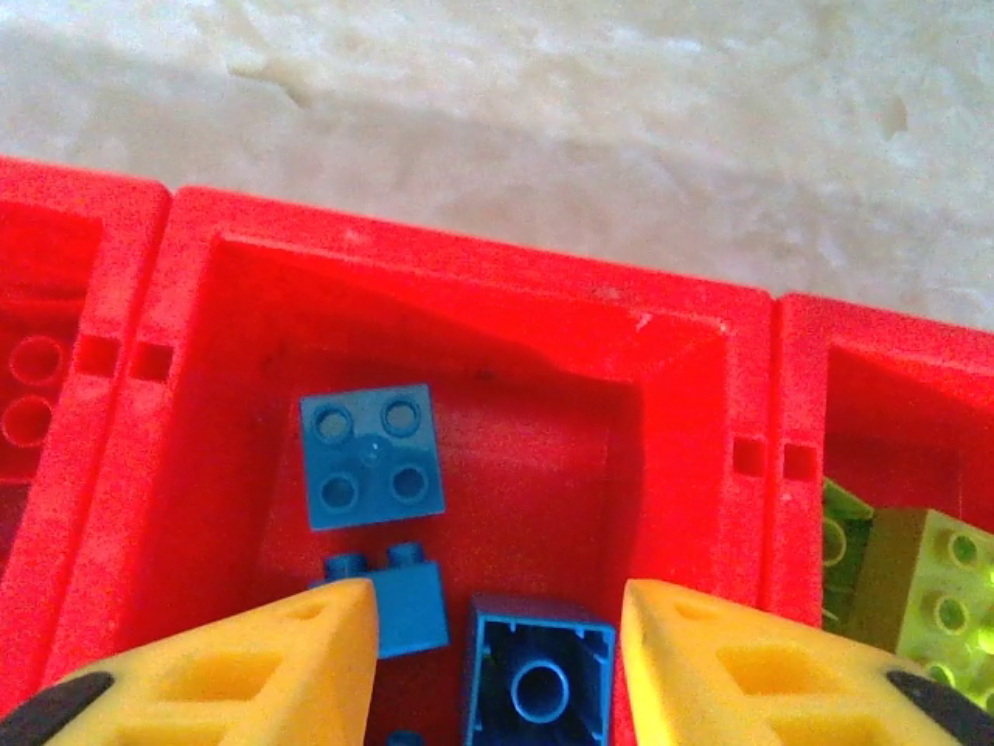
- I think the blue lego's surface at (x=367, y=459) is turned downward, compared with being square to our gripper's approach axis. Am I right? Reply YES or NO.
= NO
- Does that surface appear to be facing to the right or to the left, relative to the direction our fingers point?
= right
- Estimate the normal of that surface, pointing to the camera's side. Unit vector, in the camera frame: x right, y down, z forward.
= [0.12, -0.18, -0.98]
